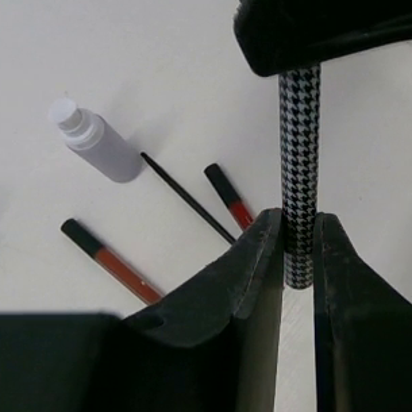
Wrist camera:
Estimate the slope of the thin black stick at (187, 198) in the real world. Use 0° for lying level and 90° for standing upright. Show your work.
Ends: left (141, 153); right (232, 241)
Axis, right to left (right, down, forward): x=-0.67, y=-0.66, z=0.34
Up: x=-0.24, y=-0.24, z=-0.94
Result: 0 degrees
